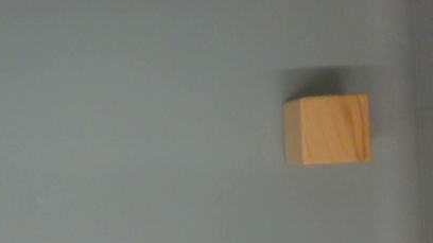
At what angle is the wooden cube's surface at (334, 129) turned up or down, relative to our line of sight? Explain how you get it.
Normal (right, down, forward): x=0.16, y=-0.04, z=-0.99
Result: 1 deg up
